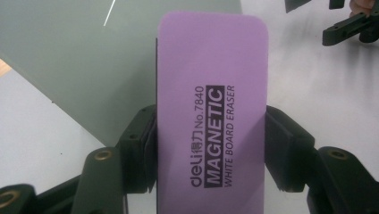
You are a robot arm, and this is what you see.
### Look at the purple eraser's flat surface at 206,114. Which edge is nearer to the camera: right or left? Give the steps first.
Normal (right, down, forward): x=0.10, y=-0.01, z=-0.99
Result: the left edge

